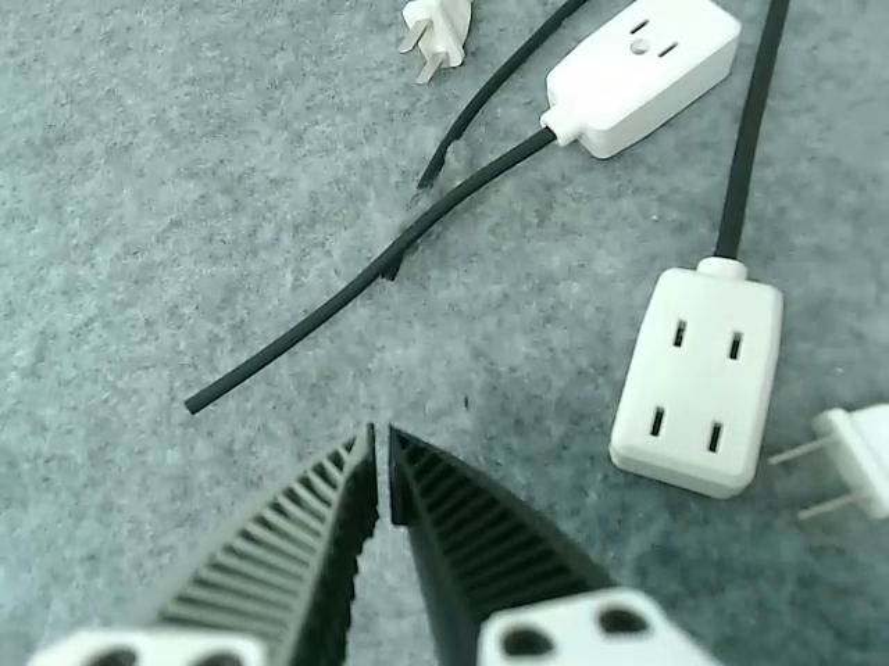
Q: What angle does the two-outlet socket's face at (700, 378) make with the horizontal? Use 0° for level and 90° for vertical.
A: 1 deg.
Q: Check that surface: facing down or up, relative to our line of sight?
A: Up.
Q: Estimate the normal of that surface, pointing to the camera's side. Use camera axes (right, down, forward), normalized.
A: x=-0.24, y=-0.38, z=-0.89
